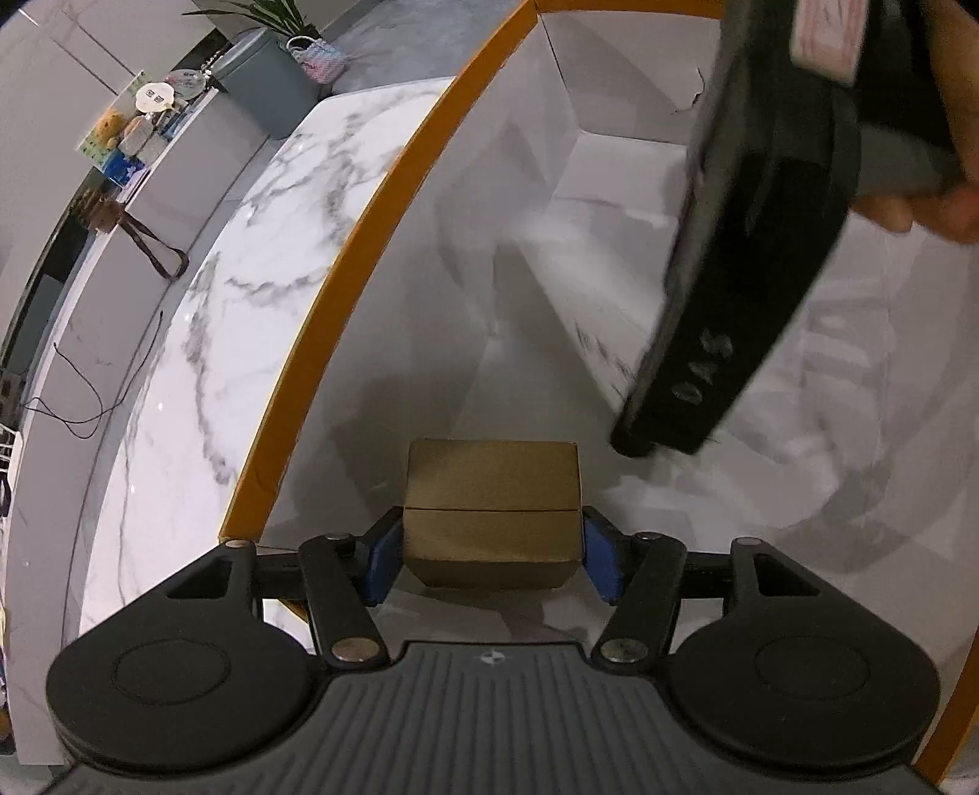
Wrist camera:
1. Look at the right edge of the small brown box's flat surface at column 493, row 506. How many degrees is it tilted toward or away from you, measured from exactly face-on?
away from me by 1 degree
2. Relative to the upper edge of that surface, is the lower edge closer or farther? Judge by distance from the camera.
closer
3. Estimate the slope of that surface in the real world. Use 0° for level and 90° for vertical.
25 degrees
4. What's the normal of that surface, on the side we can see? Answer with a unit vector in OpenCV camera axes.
(0.01, -0.56, -0.83)
